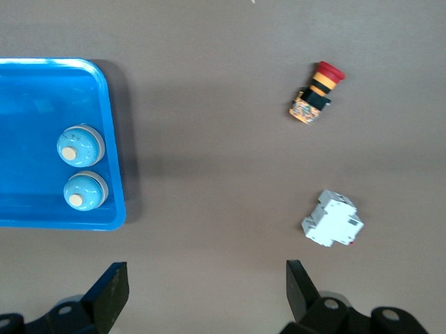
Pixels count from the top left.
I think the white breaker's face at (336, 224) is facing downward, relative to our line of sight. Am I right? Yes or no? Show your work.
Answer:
Normal (right, down, forward): (-0.06, 0.35, -0.94)
Result: Yes
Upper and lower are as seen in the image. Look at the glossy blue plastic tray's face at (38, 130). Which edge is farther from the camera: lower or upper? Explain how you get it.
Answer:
Normal (right, down, forward): (-0.06, 0.36, -0.93)
Result: Lower
